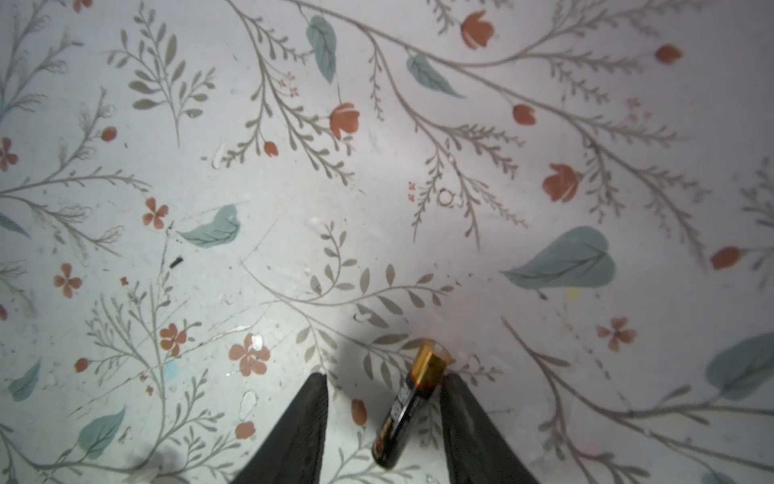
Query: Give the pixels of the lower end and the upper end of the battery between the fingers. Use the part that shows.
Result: (x=376, y=463) and (x=440, y=344)
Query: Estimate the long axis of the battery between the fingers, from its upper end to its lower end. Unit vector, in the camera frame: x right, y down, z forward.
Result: [-0.47, 0.88, 0.09]
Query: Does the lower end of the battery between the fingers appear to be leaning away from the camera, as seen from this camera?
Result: yep
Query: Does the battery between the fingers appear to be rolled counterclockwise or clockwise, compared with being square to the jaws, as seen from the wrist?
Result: clockwise
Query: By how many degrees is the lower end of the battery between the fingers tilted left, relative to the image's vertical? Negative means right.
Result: 28
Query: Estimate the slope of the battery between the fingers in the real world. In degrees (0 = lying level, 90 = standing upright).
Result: 2 degrees
